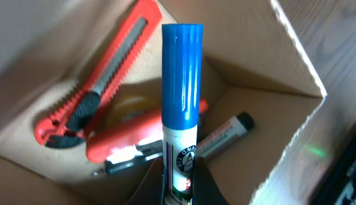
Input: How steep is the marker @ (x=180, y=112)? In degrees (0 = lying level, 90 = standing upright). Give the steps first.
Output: Ends: lower (x=177, y=204); upper (x=183, y=23)
Axis, upper to lower (right, down, forward): (-0.03, 0.96, 0.28)
Up: (0.38, 0.18, -0.91)
Result: 6°
